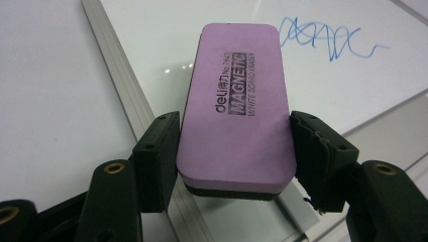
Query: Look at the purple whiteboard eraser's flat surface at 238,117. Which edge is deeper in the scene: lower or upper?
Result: upper
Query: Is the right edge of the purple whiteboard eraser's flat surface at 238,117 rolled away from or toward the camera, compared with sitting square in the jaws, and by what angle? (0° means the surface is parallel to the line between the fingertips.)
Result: 1 degree toward
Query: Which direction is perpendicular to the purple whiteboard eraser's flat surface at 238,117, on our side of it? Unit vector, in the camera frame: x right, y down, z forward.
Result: x=-0.01, y=-0.54, z=-0.84
